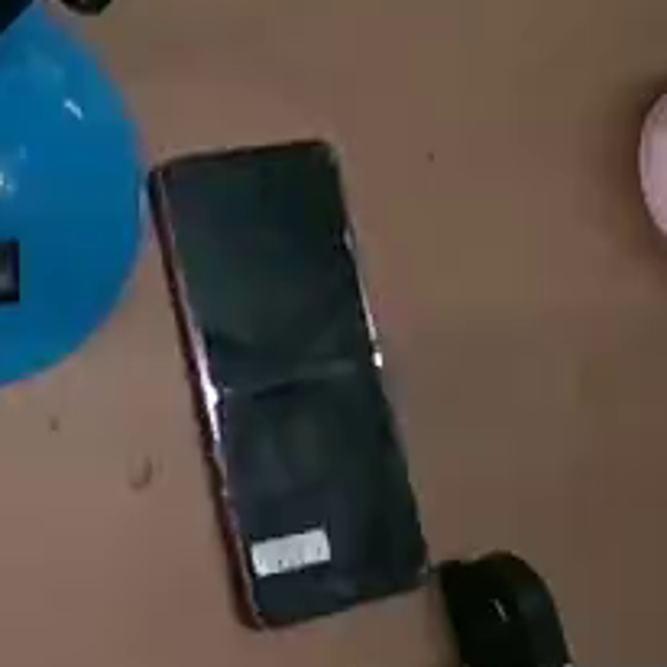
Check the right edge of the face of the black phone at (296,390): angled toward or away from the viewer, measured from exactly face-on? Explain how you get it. Normal (right, down, forward): (0.54, -0.16, -0.82)
Result: Away from the viewer
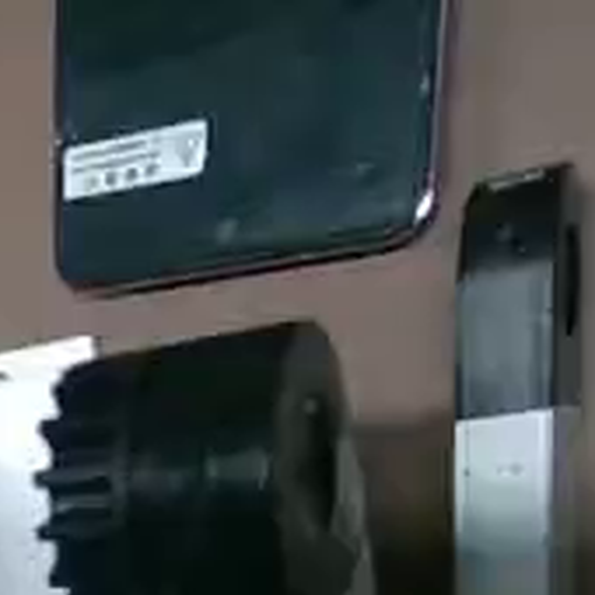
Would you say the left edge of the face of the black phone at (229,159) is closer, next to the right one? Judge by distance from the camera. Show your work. Normal (right, down, forward): (-0.28, -0.07, -0.96)
Result: Nope
